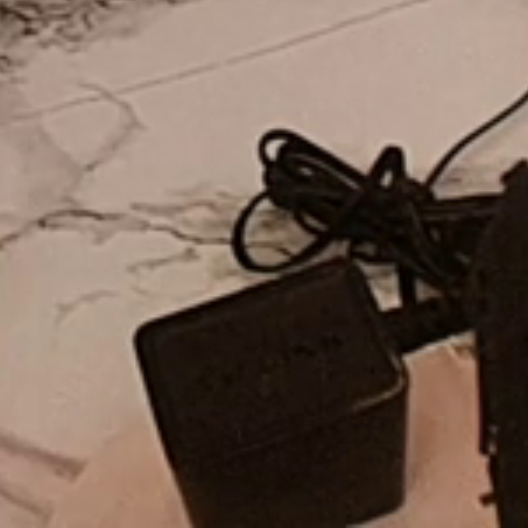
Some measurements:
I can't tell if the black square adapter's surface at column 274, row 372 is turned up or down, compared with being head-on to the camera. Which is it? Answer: up
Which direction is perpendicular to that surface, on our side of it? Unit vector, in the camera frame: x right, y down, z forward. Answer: x=-0.14, y=-0.53, z=-0.84
